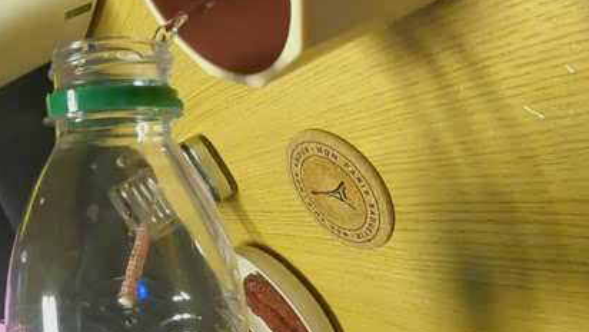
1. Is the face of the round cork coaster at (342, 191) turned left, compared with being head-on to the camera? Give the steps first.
Normal (right, down, forward): (-0.74, 0.45, -0.50)
Result: yes
